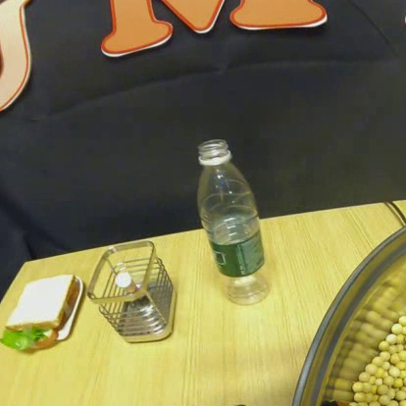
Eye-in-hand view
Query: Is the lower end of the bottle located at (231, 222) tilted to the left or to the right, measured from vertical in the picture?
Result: to the right
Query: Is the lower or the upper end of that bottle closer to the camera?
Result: the upper end
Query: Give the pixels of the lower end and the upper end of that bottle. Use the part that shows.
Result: (251, 303) and (212, 140)
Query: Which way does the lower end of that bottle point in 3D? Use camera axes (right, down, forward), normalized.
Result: (0.23, 0.93, 0.29)
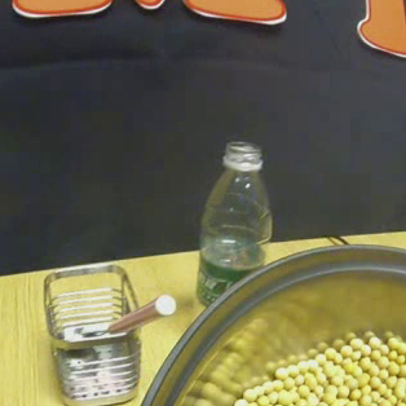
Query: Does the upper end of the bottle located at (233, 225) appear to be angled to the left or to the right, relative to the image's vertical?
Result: to the right
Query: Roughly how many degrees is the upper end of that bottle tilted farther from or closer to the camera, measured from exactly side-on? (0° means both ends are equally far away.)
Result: 14 degrees closer to the camera
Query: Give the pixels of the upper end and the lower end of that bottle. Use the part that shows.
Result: (247, 142) and (214, 307)
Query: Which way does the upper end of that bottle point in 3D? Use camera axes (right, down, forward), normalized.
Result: (0.15, -0.97, -0.19)
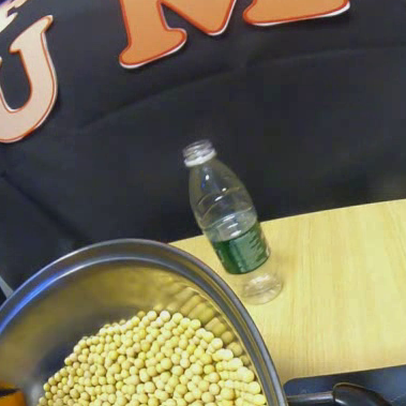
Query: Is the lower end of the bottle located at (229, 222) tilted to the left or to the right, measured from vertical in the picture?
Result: to the right
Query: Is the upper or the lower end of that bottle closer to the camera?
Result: the upper end
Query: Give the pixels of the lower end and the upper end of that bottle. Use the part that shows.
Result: (268, 301) and (193, 142)
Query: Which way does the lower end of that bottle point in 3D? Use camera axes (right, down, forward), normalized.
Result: (0.40, 0.90, 0.19)
